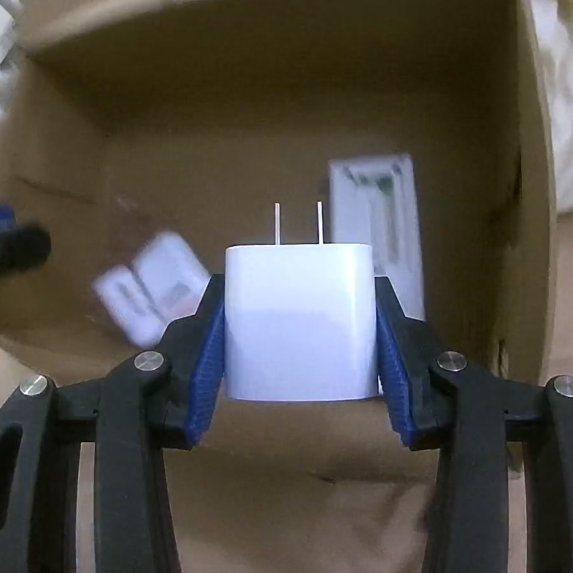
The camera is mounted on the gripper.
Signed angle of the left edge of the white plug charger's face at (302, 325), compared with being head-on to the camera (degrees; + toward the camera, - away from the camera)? -3
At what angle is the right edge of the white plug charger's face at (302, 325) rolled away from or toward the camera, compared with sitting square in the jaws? 3° toward
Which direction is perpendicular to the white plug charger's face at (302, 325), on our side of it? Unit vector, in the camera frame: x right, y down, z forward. [-0.09, -0.10, -0.99]
